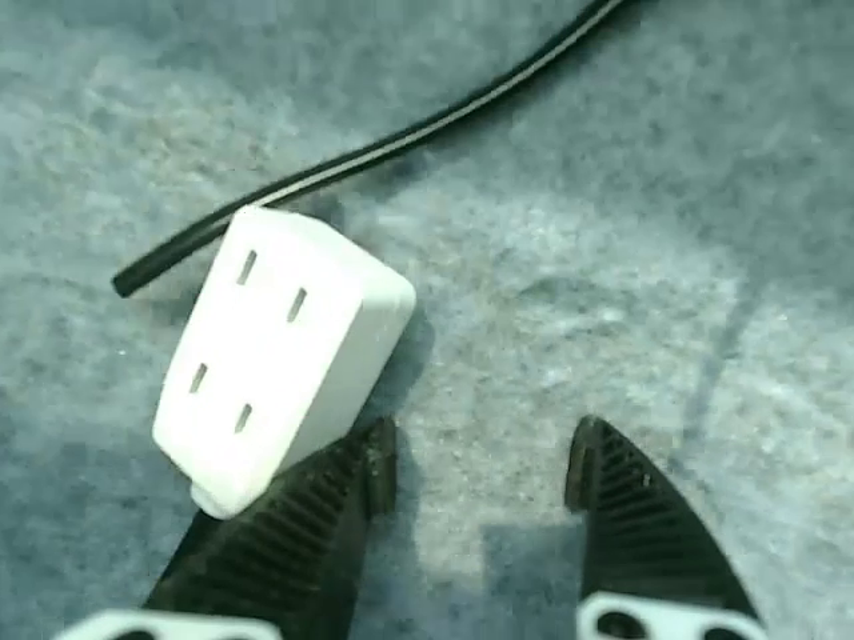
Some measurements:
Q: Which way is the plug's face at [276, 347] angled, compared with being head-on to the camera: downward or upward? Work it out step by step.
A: Normal (right, down, forward): [-0.32, 0.14, -0.94]
Result: downward
